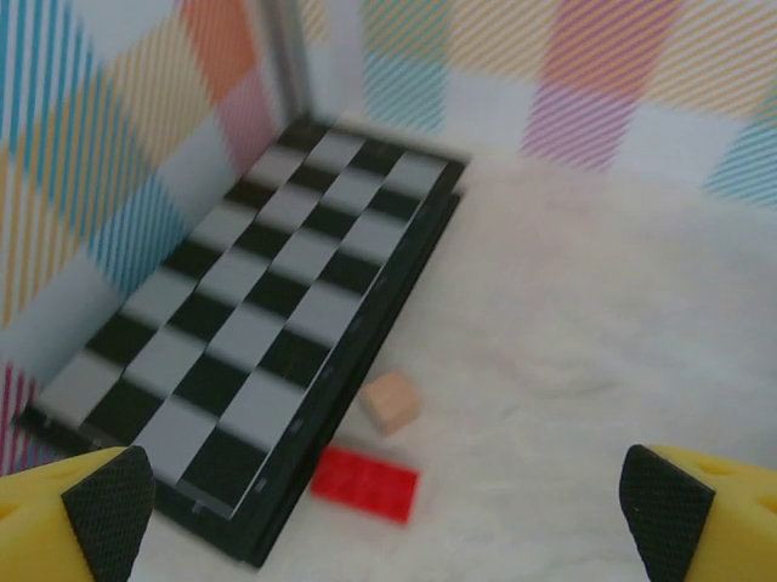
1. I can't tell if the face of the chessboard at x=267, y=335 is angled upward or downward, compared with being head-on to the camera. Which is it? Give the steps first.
Normal (right, down, forward): x=-0.01, y=-0.58, z=-0.82
Result: upward
